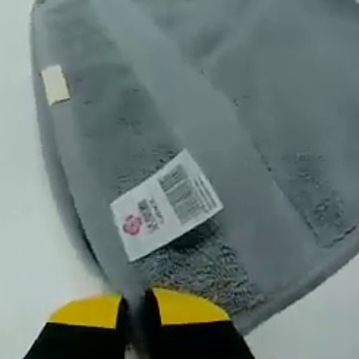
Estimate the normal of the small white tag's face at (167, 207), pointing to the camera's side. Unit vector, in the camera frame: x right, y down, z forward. (-0.39, -0.34, -0.86)
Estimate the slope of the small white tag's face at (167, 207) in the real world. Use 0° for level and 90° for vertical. 27 degrees.
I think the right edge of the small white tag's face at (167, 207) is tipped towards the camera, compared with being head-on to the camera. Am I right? Yes.
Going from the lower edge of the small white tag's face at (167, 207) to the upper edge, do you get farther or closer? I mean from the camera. Farther.
